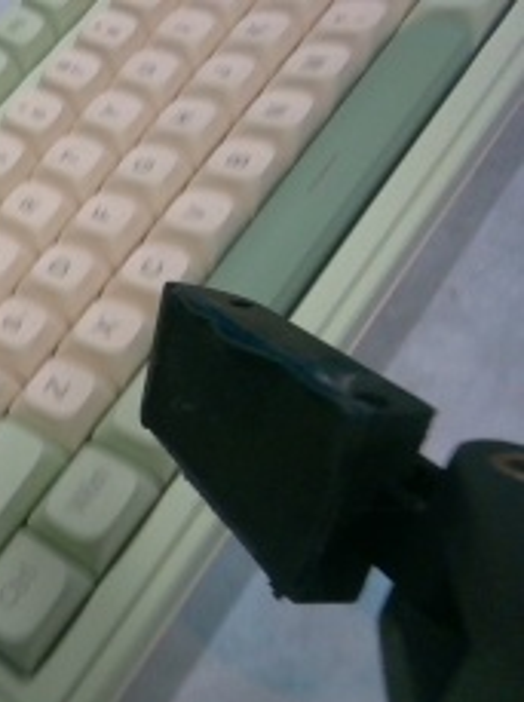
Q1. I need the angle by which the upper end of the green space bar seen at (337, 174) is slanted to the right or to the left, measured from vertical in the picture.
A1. 37° right.

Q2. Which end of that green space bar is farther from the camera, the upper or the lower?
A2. Upper.

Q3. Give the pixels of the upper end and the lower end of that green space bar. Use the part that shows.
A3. (458, 12) and (243, 302)

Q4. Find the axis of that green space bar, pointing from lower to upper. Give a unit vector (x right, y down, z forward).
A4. [0.45, -0.73, 0.52]

